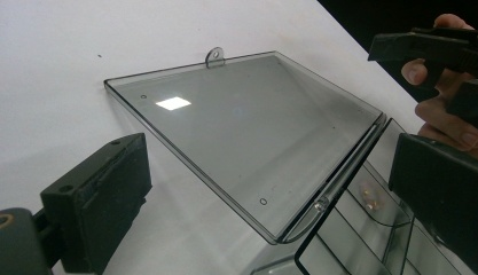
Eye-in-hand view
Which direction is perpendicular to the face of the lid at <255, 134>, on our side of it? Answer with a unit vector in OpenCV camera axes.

[0.47, -0.55, -0.69]

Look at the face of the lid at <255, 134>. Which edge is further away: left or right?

right

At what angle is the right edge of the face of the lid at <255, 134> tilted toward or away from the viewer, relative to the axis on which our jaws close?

29 deg away

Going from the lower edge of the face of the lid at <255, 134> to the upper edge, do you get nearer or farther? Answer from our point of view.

farther

